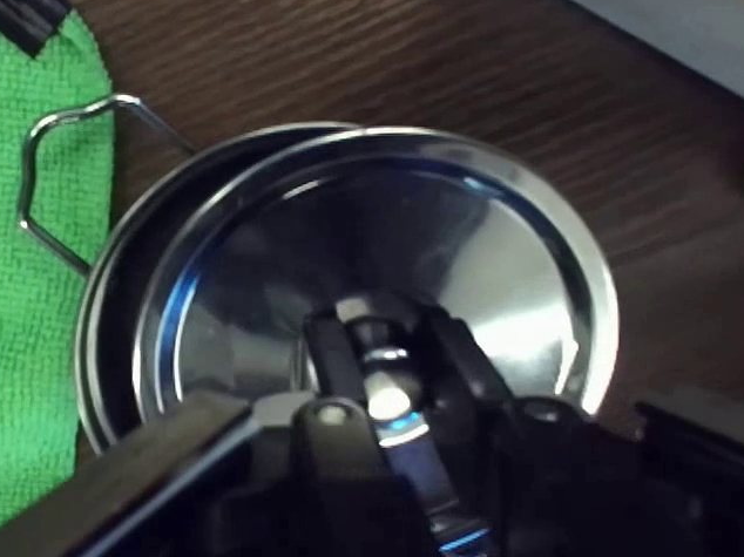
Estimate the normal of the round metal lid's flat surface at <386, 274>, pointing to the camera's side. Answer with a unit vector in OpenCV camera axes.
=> x=0.17, y=0.21, z=-0.96
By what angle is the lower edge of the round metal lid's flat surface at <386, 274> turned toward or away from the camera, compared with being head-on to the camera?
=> 12° away from the camera.
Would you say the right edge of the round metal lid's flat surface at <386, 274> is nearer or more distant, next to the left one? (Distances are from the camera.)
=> More distant.
